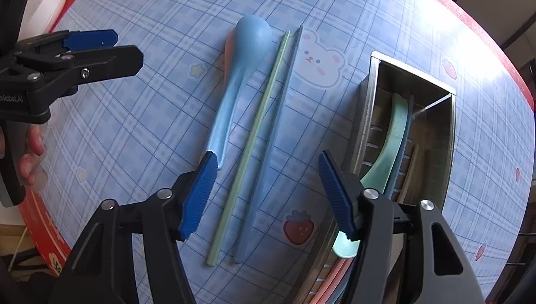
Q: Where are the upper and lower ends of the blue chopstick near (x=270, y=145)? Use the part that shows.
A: (x=301, y=24) and (x=235, y=263)
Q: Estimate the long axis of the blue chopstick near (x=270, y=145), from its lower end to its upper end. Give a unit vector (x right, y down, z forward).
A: x=0.26, y=-0.96, z=0.06
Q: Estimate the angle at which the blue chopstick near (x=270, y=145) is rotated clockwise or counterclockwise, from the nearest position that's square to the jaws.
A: 18 degrees clockwise
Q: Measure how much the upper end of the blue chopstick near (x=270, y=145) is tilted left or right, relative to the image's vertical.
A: 15 degrees right
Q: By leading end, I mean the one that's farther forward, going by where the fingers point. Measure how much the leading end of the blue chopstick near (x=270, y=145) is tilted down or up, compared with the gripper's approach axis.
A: 58 degrees up
